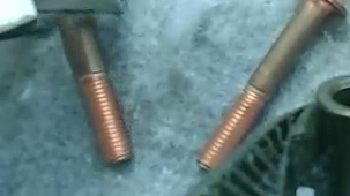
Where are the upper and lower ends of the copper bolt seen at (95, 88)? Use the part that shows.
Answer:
(70, 14) and (119, 162)
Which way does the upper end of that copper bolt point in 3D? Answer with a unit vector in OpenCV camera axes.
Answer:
x=-0.33, y=-0.93, z=0.18
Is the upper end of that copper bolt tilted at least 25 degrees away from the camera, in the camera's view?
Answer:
nope
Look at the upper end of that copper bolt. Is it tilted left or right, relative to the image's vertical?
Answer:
left
